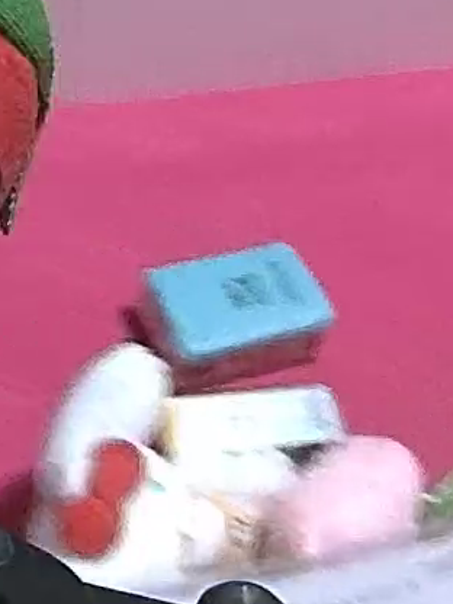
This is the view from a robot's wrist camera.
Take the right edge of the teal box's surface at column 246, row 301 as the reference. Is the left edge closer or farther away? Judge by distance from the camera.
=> closer
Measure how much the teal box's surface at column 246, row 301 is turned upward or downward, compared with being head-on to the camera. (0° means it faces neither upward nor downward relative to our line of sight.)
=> 44 deg up
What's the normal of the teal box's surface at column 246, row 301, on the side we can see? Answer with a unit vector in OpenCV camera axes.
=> x=0.17, y=-0.68, z=-0.71
